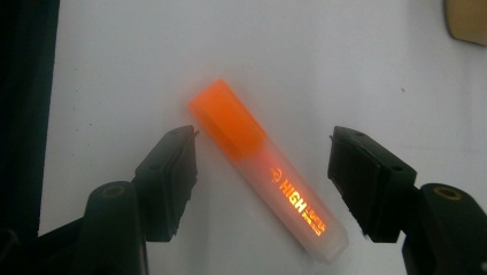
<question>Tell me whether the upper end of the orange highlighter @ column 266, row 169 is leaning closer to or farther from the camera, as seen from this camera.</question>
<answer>closer</answer>
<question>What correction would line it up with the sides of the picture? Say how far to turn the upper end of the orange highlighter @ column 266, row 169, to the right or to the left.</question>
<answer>turn it 39 degrees right</answer>
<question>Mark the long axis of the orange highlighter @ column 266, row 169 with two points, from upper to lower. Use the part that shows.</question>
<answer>column 203, row 91 and column 338, row 256</answer>
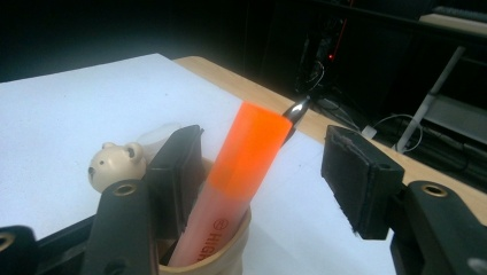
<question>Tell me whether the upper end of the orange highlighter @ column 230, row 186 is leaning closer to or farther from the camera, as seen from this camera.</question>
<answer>closer</answer>
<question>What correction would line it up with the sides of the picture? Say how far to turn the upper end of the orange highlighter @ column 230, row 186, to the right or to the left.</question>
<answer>turn it 27 degrees left</answer>
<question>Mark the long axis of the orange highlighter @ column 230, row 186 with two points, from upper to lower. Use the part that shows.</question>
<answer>column 269, row 110 and column 185, row 274</answer>
